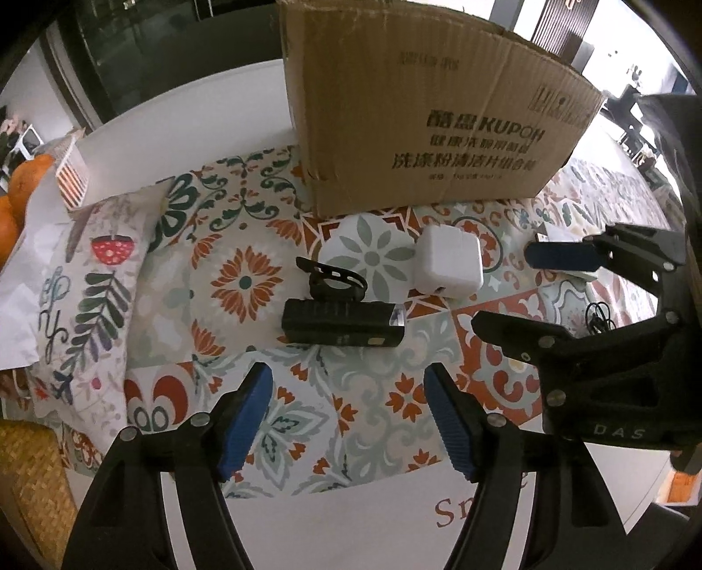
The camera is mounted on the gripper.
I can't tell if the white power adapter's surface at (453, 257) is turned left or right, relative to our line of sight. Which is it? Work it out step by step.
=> Normal (right, down, forward): [0.09, -0.34, -0.93]
Result: Right
